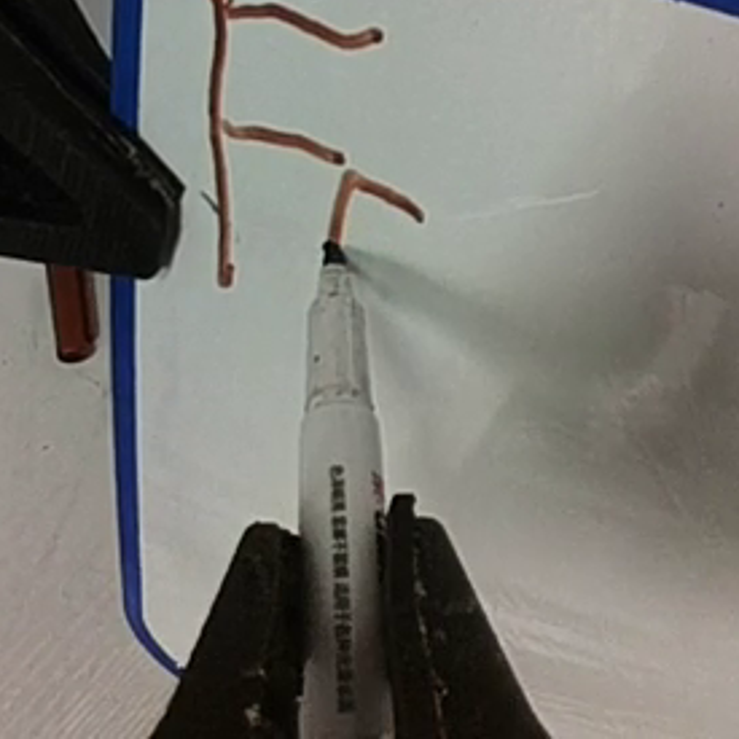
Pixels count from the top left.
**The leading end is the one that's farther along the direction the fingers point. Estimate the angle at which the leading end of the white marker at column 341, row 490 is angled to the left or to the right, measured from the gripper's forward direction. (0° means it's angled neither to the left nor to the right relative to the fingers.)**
1° left.

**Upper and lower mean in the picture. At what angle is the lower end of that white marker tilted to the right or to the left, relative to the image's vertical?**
2° right.

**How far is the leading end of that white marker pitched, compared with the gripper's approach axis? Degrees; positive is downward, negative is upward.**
5

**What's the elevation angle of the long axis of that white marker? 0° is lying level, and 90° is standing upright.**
31°.

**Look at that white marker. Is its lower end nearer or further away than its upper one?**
Nearer.

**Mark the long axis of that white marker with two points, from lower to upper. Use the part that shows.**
column 350, row 738 and column 332, row 243

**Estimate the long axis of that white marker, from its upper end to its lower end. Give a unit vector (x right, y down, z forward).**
[0.05, 0.62, -0.79]

